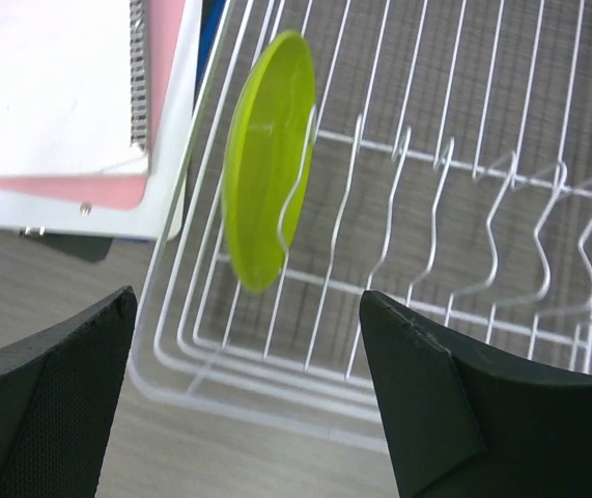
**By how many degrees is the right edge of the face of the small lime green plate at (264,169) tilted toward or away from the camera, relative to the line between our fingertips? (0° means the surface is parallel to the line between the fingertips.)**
69° away

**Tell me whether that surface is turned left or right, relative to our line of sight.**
right

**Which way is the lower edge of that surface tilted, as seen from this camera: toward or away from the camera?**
away

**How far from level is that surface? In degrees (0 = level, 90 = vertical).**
74°

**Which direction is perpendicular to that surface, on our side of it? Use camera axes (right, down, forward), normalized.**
[0.96, 0.18, -0.23]

